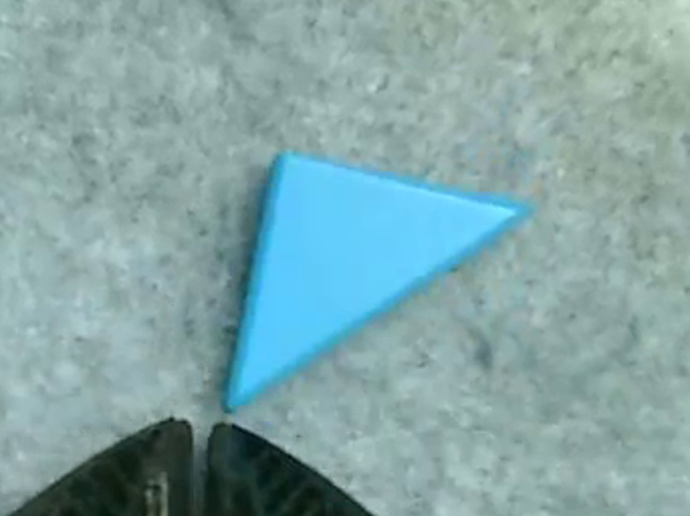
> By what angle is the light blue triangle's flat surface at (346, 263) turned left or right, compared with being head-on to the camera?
Right by 8°.
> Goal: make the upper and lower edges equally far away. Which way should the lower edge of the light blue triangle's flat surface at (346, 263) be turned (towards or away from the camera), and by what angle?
Turn it away from the camera by 1°.
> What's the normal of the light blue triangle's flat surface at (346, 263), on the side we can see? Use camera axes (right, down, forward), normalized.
x=0.13, y=-0.03, z=-0.99
